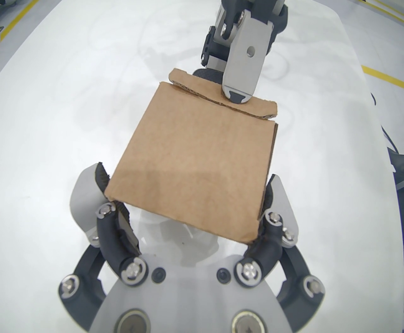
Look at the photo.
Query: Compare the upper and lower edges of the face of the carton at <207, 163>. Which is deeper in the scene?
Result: The upper edge
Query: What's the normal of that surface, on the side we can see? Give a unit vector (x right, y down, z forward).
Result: [0.14, -0.30, -0.94]
